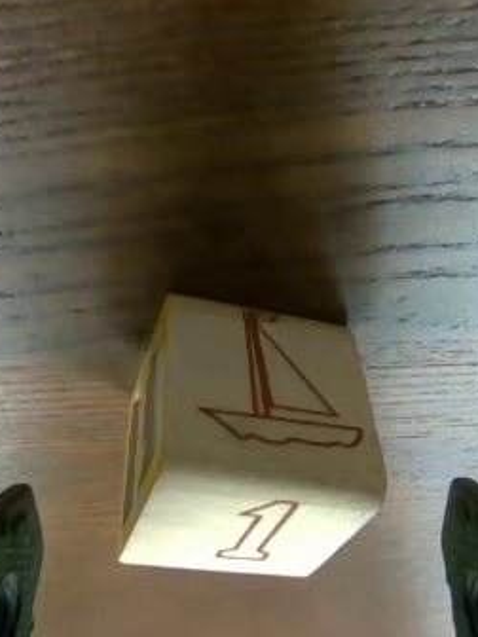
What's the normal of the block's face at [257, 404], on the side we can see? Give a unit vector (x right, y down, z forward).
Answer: [0.35, -0.66, -0.67]
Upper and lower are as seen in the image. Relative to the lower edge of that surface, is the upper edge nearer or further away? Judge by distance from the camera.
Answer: Further away
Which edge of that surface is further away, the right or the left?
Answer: Right
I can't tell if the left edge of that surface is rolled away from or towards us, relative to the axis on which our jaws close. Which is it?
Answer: Towards
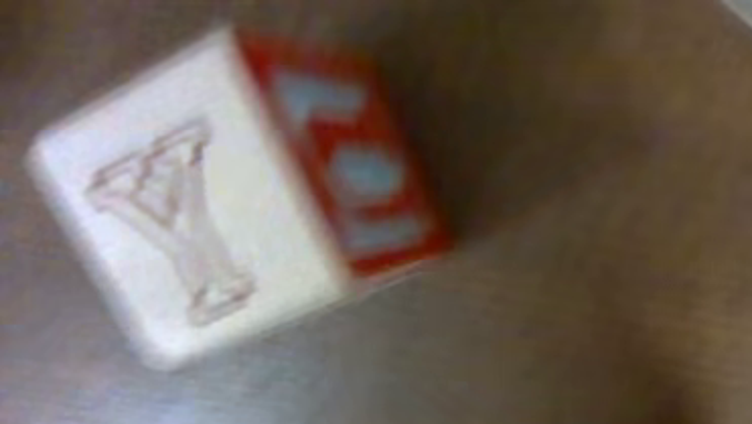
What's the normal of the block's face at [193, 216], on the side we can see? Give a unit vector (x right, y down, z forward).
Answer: [-0.47, 0.12, -0.88]
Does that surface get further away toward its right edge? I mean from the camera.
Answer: No
